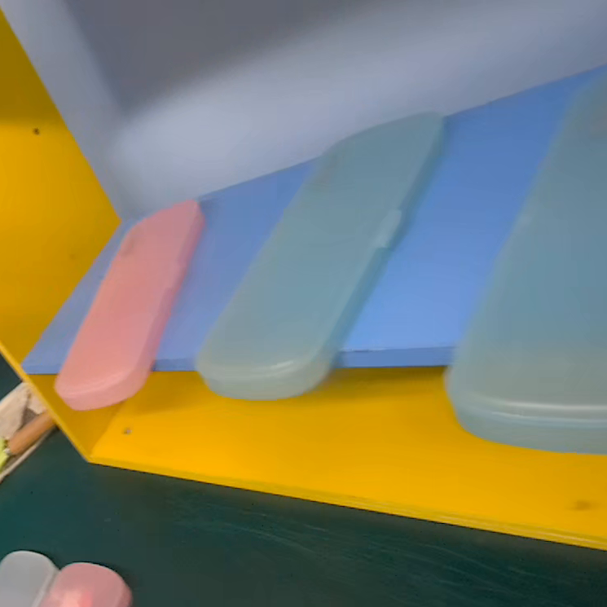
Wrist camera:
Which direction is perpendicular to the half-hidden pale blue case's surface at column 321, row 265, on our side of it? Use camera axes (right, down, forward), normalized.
(-0.31, -0.76, -0.57)
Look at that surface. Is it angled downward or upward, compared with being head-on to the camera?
Up.
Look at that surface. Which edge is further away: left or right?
Left.
